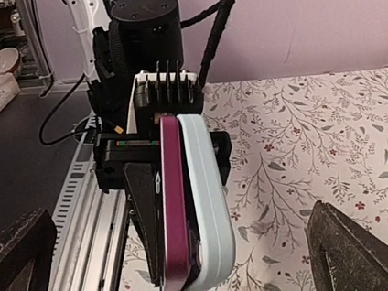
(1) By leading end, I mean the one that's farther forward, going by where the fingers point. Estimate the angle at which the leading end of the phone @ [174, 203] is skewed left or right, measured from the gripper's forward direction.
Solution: 1 deg left.
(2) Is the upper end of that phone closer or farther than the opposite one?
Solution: Farther.
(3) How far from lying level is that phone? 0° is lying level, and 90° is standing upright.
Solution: 12 deg.
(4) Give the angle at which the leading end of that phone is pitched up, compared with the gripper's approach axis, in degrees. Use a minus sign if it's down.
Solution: 18
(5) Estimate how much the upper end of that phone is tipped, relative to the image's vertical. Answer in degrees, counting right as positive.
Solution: -1
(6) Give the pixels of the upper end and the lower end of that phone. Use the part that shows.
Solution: [172, 116] and [176, 290]
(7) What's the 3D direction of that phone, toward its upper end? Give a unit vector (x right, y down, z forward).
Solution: [-0.06, -0.84, 0.54]
